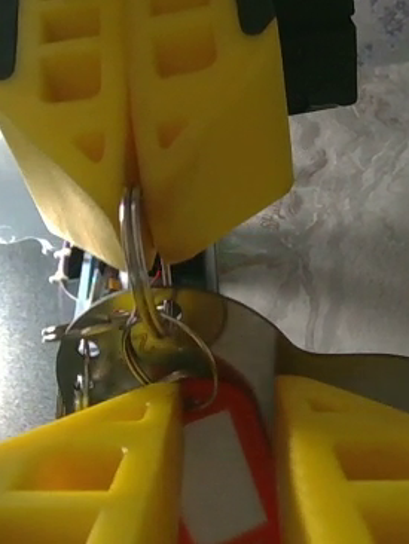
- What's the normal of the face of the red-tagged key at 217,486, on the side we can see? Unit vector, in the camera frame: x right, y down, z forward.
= (0.04, 0.26, -0.96)
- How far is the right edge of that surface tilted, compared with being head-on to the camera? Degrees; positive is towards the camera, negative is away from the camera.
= -4
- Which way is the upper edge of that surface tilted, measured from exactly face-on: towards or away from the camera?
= Towards
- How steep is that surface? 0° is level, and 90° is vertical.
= 53 deg
